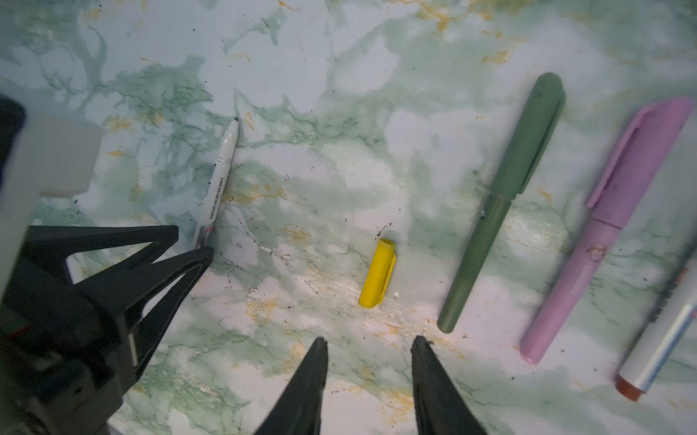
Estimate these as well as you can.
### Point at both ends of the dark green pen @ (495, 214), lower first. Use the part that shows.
(441, 330) and (559, 74)

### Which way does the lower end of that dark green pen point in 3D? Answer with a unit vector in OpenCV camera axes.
x=-0.32, y=0.91, z=0.26

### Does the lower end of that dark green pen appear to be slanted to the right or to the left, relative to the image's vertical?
to the left

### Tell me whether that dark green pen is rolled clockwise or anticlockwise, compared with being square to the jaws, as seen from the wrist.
clockwise

